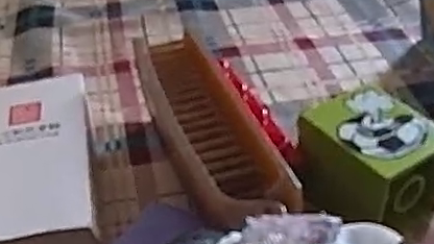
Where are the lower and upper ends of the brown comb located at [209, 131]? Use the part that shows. [271, 230] and [149, 31]
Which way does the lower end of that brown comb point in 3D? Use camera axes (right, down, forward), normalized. [0.35, 0.55, -0.76]
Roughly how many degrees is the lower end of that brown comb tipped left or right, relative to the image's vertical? 32° right
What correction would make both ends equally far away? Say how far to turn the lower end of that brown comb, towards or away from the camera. Turn it 51° away from the camera
